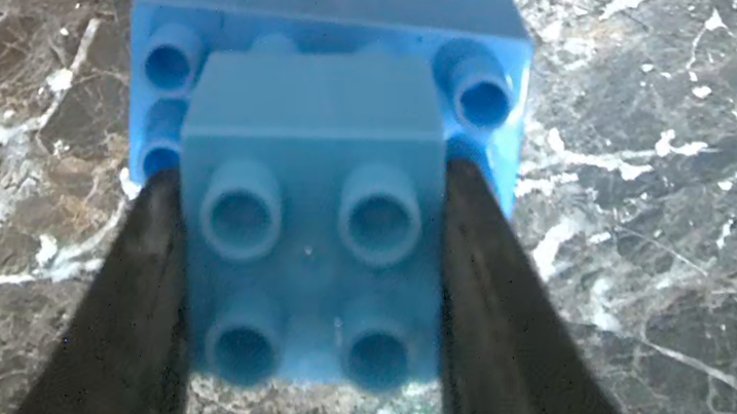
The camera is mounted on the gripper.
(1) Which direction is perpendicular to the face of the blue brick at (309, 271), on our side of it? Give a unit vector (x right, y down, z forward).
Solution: (0.06, 0.52, -0.85)
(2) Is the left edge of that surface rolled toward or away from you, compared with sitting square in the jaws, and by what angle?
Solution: 0 degrees
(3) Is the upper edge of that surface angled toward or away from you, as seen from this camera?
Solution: toward
